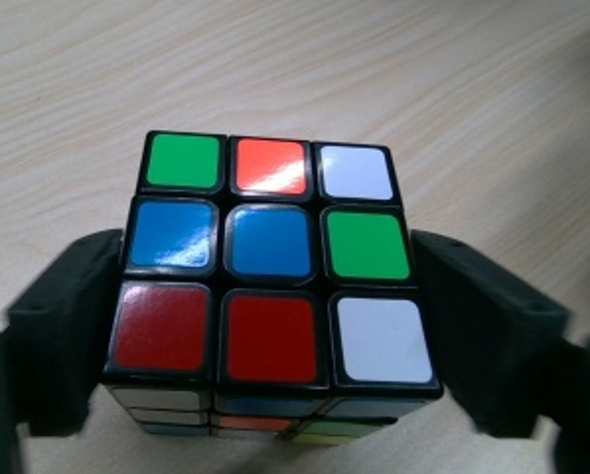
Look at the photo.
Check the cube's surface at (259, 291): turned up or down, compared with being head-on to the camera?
Up

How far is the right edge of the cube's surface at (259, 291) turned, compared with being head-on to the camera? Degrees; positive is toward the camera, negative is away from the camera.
-6

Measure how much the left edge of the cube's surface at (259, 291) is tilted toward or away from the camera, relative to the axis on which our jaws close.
Toward the camera by 2 degrees

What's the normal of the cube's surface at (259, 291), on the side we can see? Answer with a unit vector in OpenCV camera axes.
(0.16, -0.50, -0.85)

